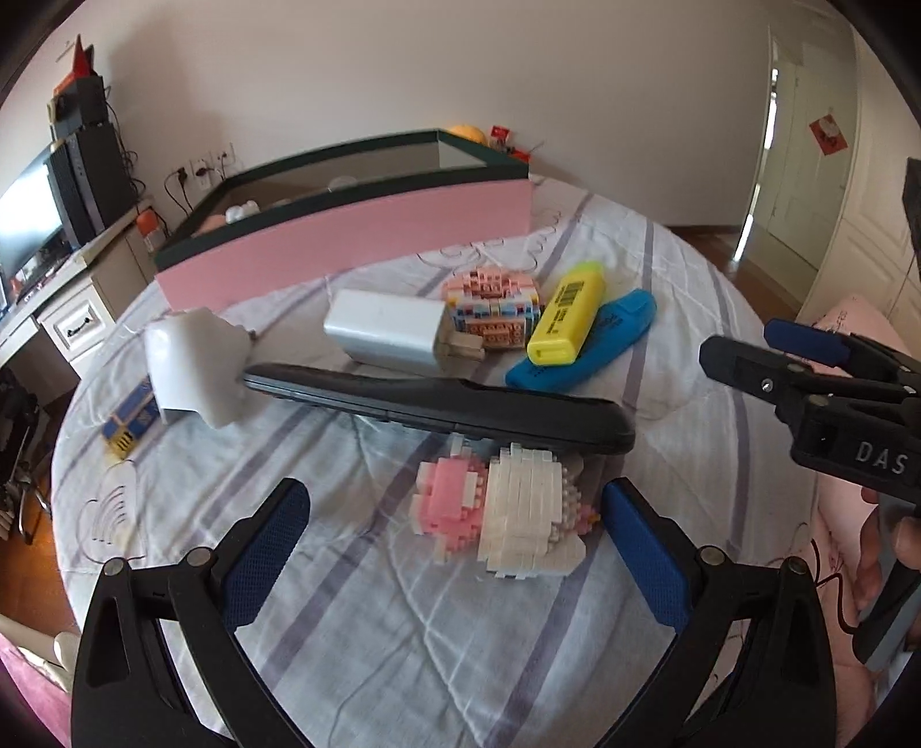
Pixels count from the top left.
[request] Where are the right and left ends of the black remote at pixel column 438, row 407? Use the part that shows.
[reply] column 635, row 434 and column 243, row 373
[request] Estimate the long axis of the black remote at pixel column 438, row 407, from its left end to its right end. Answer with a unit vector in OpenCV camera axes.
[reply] (0.98, 0.13, -0.17)
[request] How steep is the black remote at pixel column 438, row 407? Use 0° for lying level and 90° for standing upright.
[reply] 1 degree.
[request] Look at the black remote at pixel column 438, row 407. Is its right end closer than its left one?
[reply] Yes.
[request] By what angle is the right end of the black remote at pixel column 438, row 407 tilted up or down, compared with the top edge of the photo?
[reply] 9 degrees down.
